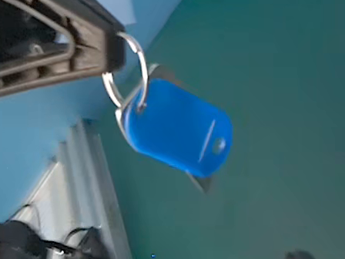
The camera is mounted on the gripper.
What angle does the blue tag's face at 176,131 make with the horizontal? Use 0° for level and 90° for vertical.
76°

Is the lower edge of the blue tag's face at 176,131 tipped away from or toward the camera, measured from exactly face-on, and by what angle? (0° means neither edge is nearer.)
away by 4°

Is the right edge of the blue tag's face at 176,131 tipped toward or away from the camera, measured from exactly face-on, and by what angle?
away by 19°

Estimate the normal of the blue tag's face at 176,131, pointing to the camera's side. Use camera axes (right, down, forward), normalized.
x=0.32, y=0.06, z=-0.95

